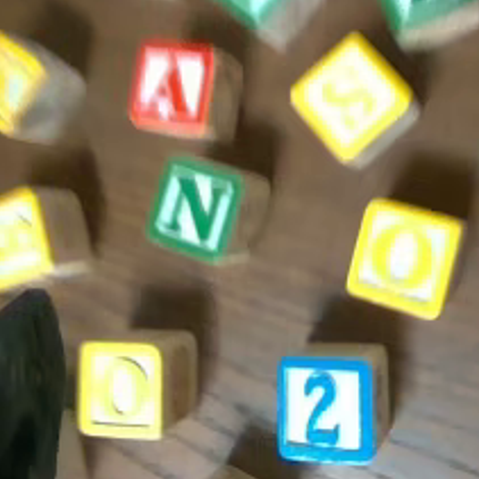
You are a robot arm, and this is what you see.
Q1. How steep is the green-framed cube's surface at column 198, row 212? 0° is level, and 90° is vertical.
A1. 0 deg

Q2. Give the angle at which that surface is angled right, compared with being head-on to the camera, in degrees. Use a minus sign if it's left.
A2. -23

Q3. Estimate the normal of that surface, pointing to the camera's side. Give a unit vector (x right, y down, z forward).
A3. (-0.35, 0.02, -0.94)

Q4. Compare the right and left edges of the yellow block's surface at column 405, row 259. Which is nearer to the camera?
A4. right

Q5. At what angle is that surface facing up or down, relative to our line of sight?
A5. 3 deg down

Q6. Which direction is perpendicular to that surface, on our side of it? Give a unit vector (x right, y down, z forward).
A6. (-0.36, 0.03, -0.93)

